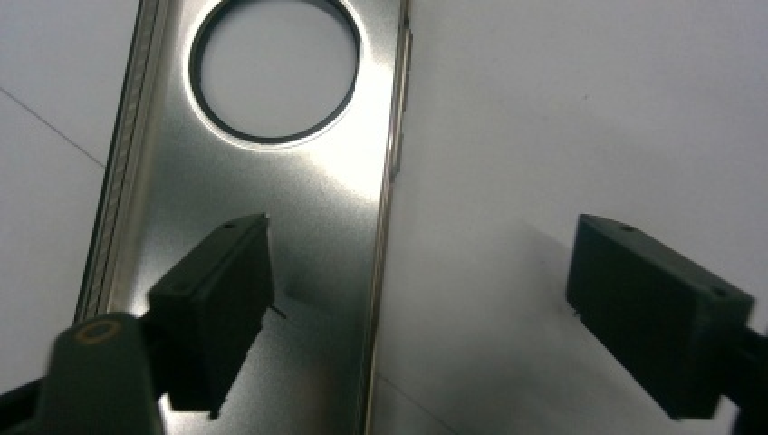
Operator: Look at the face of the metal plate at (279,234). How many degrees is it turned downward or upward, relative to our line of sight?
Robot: up by 7°
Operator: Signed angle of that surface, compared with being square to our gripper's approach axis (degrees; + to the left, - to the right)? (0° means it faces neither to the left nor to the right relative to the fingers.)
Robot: 3
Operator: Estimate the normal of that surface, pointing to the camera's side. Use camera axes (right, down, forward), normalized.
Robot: [-0.03, -0.16, -0.99]
